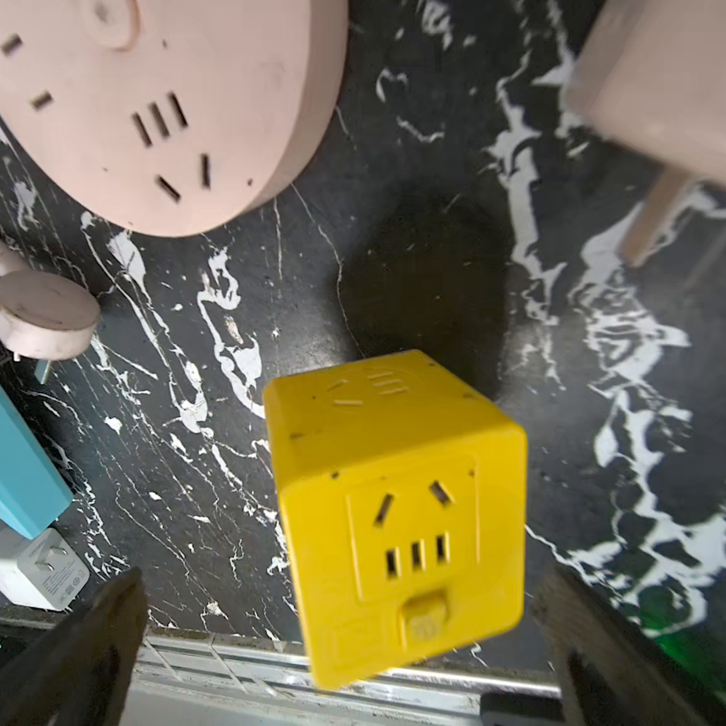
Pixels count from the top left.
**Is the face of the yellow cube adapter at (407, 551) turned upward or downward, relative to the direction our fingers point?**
Up

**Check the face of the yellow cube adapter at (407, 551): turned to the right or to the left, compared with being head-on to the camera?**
Right

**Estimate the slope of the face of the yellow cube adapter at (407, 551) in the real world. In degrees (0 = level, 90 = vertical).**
35 deg

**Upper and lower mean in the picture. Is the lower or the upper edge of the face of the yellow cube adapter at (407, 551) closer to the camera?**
Upper

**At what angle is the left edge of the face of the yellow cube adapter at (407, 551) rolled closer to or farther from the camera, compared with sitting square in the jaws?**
13 deg closer

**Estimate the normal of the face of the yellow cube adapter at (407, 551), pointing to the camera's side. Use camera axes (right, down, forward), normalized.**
[0.25, 0.23, -0.94]

